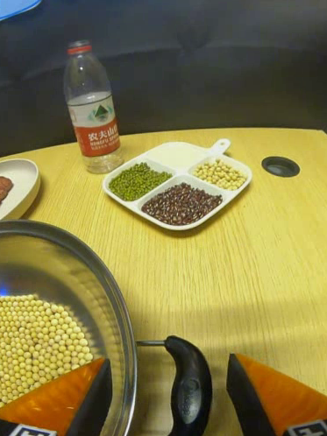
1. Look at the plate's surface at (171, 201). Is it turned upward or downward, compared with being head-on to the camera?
Up.
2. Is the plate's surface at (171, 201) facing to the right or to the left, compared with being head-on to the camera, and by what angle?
11 degrees left.
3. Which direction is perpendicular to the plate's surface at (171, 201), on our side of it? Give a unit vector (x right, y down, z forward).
x=-0.15, y=-0.71, z=-0.69
